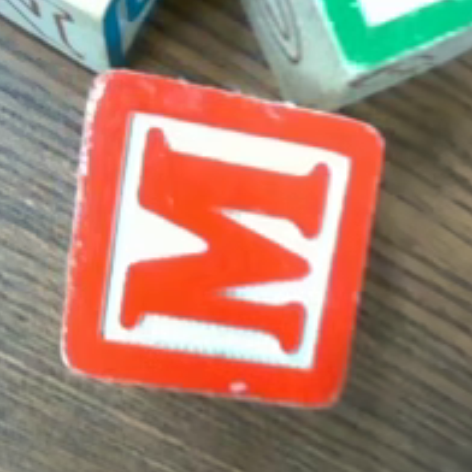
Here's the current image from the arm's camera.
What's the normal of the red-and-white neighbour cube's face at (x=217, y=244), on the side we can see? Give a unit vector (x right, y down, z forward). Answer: x=0.09, y=-0.02, z=-1.00
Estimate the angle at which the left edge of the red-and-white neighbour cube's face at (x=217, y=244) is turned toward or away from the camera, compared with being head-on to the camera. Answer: 4° toward the camera
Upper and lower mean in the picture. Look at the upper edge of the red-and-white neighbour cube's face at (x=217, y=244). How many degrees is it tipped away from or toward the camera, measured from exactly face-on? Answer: 1° away from the camera
